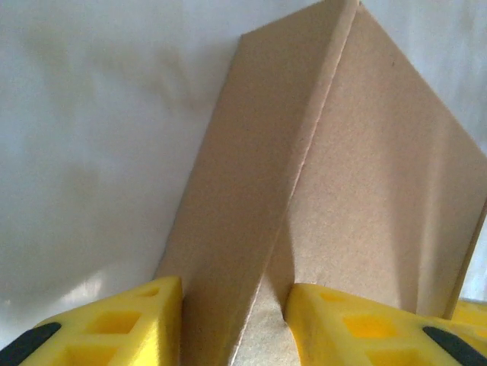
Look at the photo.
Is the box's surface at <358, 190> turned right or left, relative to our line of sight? Right.
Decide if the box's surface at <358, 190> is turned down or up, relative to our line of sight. Down.
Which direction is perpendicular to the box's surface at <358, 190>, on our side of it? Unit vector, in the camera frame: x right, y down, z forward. x=0.57, y=0.19, z=-0.80
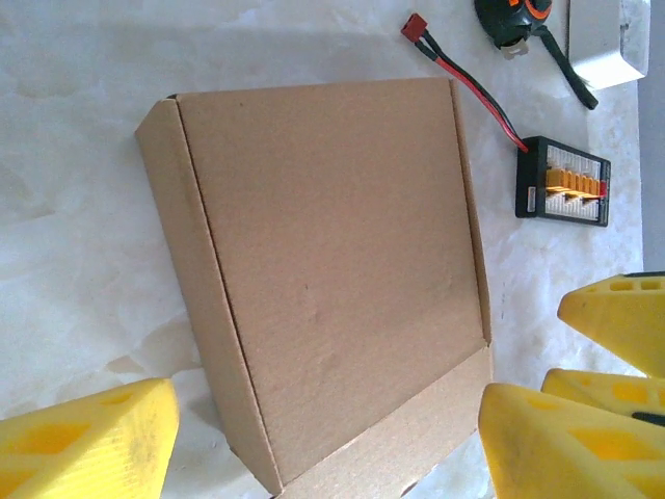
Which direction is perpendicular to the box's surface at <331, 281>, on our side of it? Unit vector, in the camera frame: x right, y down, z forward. x=0.58, y=0.03, z=-0.81
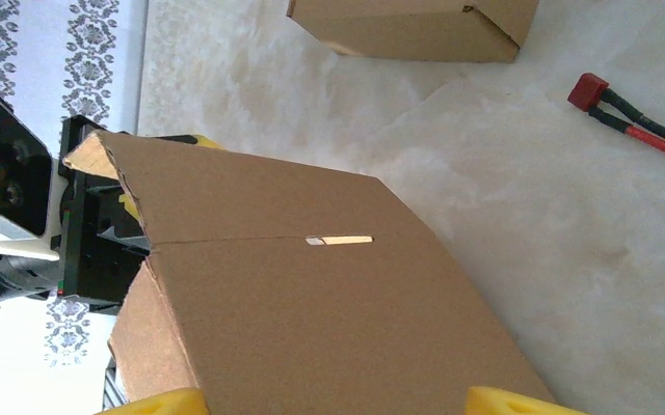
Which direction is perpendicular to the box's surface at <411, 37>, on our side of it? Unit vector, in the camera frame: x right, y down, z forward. x=-0.36, y=0.93, z=0.07
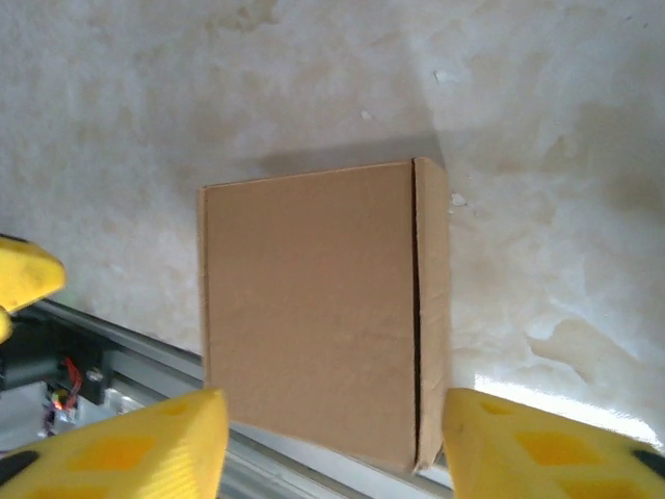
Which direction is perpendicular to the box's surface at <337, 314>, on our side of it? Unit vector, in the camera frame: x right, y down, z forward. x=-0.51, y=0.01, z=-0.86
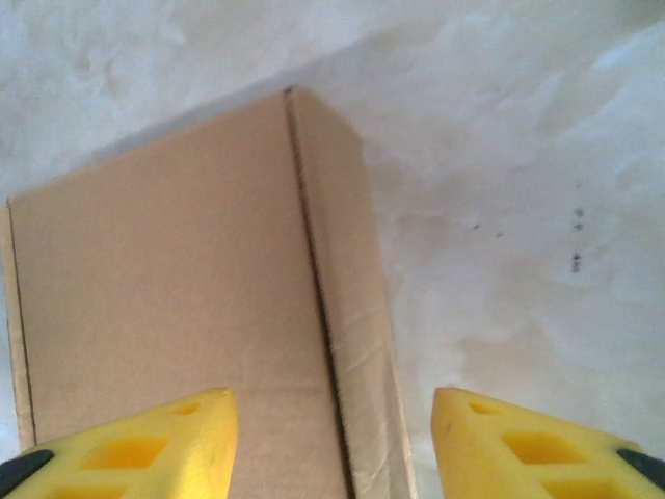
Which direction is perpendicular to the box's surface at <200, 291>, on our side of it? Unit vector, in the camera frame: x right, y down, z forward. x=-0.41, y=0.01, z=-0.91
